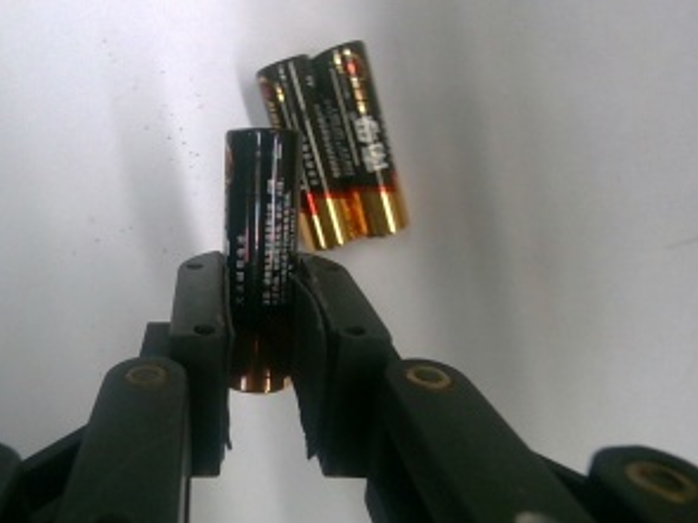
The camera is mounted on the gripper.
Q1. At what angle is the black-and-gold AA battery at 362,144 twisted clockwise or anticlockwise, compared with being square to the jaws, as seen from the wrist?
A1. 19° anticlockwise.

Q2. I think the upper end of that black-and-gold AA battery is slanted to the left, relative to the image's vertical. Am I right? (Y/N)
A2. Y

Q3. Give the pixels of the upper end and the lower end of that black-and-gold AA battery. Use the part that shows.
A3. 336,47 and 386,235

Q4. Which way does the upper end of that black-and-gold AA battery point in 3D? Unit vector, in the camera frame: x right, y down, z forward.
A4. [-0.26, -0.94, -0.24]

